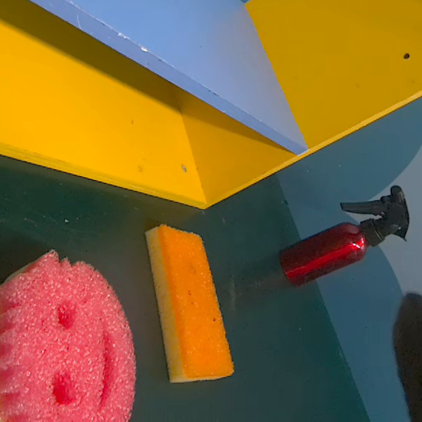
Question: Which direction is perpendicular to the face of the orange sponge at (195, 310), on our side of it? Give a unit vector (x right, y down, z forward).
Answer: [0.80, -0.37, -0.48]

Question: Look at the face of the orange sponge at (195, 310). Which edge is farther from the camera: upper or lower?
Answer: upper

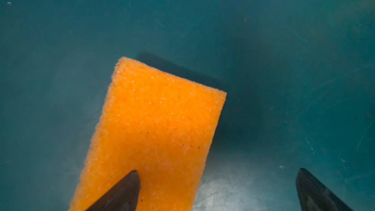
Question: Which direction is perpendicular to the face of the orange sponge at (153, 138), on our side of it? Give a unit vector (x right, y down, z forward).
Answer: [-0.05, 0.09, -0.99]

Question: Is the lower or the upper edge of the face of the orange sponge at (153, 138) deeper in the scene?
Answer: lower

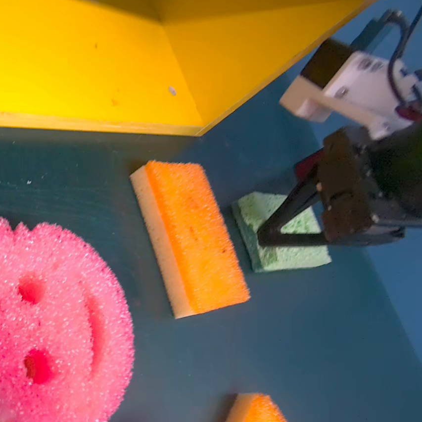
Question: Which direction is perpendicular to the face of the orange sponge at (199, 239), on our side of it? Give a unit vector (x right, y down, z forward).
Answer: [0.78, -0.40, -0.48]

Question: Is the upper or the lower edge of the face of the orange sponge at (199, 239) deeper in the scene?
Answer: upper

